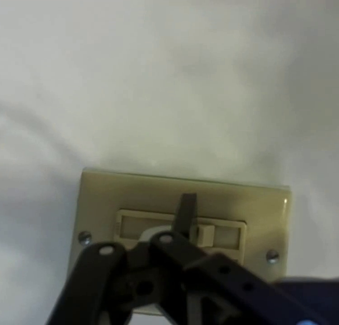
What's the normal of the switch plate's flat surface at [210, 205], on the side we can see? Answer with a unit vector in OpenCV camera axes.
(-0.16, -0.02, -0.99)
